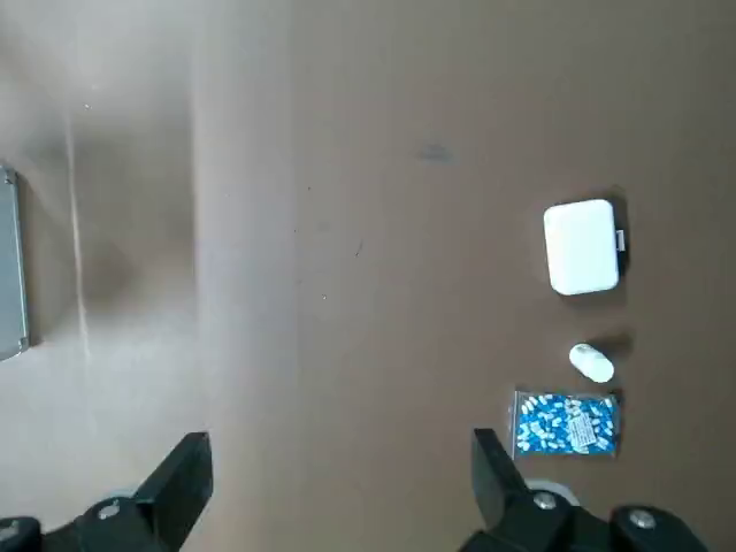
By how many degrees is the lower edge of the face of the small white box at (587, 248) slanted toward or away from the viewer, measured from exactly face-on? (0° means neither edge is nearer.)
Away by 5°

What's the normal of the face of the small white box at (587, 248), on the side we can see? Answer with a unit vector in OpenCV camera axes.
x=-0.08, y=0.13, z=-0.99

